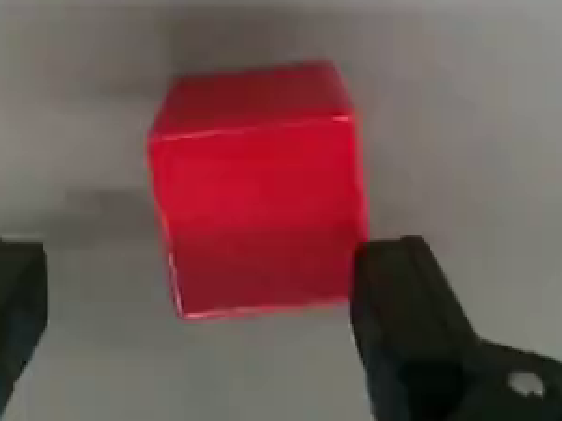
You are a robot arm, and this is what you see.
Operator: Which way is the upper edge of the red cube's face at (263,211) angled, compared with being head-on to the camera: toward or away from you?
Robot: toward
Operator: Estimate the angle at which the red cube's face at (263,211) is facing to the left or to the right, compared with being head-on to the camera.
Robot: right by 1°
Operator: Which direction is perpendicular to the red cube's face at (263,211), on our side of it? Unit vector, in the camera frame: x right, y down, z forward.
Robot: [0.03, 0.42, -0.91]
